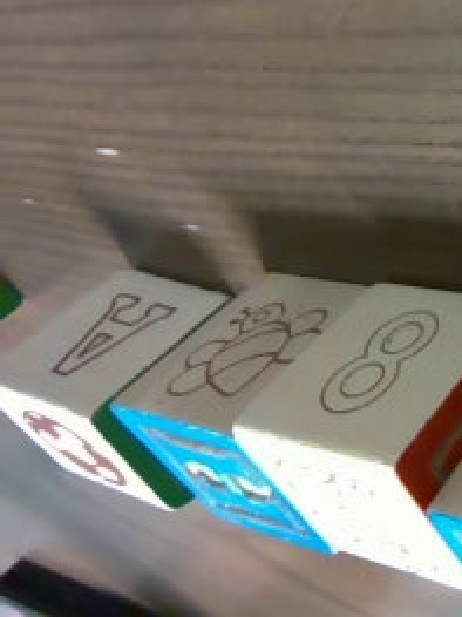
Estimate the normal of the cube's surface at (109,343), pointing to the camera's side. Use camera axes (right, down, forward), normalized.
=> [-0.48, -0.68, -0.55]
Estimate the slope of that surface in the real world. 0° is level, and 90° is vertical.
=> 86°
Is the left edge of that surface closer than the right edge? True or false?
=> false
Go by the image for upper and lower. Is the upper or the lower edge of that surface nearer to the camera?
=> lower
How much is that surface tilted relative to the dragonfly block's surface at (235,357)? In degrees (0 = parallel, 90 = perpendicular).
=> 5°
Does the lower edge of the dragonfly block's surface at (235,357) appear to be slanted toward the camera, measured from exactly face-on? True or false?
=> true
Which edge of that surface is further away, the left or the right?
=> left
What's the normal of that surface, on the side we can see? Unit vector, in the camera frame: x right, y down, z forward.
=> [-0.54, -0.69, -0.48]
